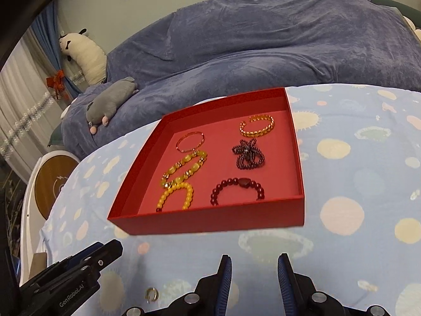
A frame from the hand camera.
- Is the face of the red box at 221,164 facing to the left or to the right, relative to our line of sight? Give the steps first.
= Normal (right, down, forward): [-0.37, -0.72, -0.59]
Result: Left
